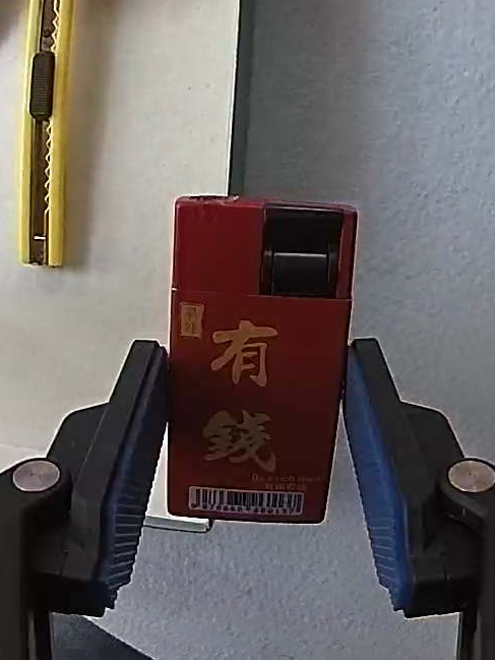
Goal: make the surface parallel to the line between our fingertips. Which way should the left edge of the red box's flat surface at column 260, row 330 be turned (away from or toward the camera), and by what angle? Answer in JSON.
{"turn": "toward", "degrees": 1}
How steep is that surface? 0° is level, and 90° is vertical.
9°.
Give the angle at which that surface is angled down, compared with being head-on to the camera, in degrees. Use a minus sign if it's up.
17
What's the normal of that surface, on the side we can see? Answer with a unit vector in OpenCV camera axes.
[-0.03, 0.29, -0.96]
